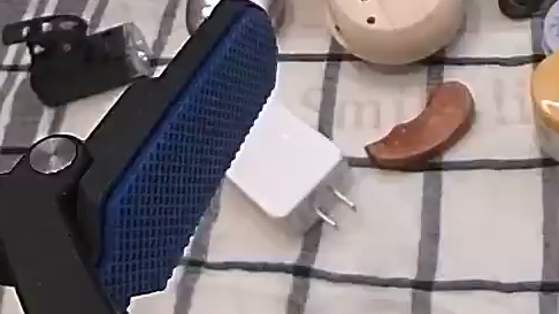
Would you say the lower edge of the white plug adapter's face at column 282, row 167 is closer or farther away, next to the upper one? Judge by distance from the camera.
Closer
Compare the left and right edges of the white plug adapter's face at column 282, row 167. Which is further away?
Left
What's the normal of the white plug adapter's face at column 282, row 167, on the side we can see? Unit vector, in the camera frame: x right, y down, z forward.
x=-0.29, y=-0.46, z=-0.84
